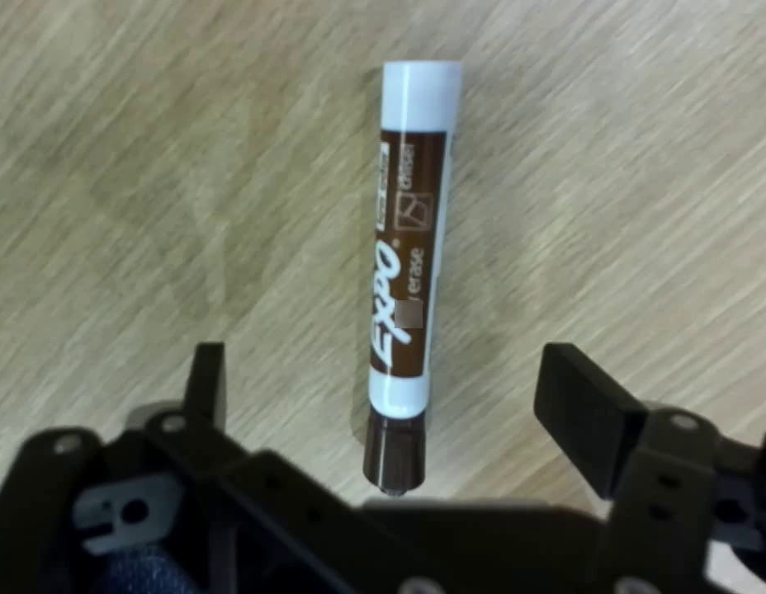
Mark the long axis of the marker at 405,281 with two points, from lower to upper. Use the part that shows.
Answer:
390,495 and 420,61
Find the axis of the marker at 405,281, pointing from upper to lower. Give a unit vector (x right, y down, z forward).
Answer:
[-0.05, 0.94, 0.35]
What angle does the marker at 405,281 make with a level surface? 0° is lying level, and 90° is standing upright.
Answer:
0 degrees
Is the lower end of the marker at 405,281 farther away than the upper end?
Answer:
yep
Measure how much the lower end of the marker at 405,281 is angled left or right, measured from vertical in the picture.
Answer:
4 degrees left
